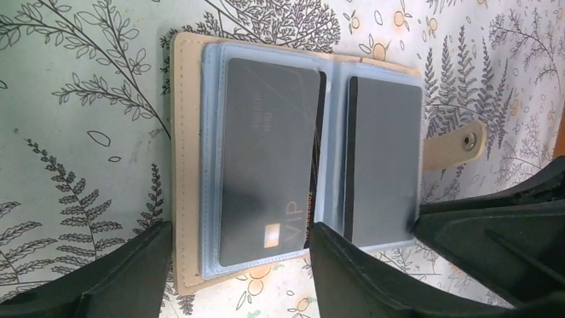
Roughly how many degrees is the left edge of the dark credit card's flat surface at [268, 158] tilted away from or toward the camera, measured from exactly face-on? toward by 35°
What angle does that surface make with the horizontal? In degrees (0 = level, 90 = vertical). 1°
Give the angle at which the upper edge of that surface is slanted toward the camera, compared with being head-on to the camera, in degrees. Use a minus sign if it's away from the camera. 10
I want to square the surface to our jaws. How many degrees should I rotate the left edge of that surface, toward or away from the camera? turn it away from the camera by 31°
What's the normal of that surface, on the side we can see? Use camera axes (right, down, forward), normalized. (0.60, 0.14, -0.79)
